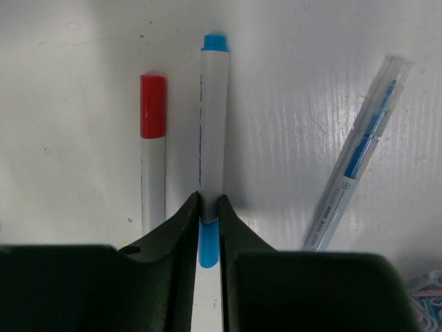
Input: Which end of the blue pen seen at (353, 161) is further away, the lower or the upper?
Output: the lower end
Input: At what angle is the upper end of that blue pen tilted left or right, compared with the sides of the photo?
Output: 24° right
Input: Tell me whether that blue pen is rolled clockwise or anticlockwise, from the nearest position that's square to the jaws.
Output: clockwise
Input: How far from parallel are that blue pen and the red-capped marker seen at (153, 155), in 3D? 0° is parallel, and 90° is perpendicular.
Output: 10°
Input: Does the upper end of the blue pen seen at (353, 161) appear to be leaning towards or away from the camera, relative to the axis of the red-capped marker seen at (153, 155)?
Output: away from the camera
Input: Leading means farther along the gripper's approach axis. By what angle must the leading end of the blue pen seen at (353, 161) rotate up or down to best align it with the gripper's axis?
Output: turn it 61° down
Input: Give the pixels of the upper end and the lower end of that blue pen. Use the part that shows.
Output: (400, 56) and (311, 253)
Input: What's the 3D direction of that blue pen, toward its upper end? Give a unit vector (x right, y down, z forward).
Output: [0.25, -0.91, -0.35]
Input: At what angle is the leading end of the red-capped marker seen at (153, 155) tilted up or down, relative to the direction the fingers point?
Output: 66° up
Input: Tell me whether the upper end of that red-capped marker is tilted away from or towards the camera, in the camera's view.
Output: towards the camera
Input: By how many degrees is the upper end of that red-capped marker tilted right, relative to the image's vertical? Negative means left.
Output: 0
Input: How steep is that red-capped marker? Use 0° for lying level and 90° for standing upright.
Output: 6°
